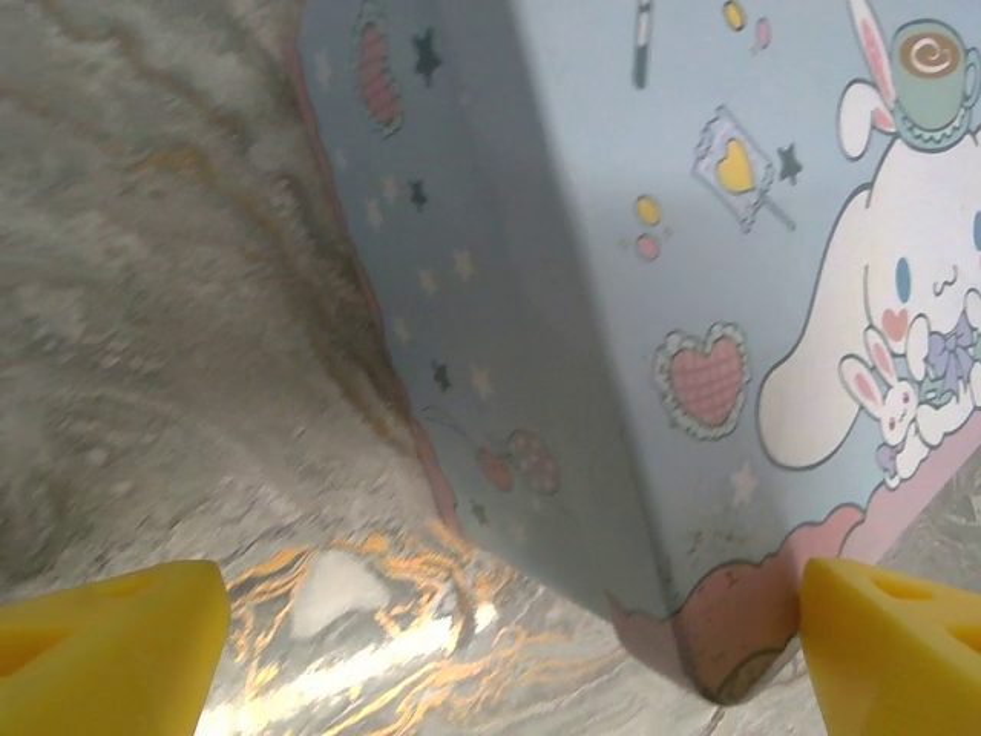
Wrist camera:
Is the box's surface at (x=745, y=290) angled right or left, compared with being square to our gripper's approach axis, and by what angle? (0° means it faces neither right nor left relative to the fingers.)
34 degrees right.
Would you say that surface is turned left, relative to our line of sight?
No.
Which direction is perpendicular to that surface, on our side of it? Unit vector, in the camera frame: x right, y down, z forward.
x=0.51, y=0.01, z=-0.86
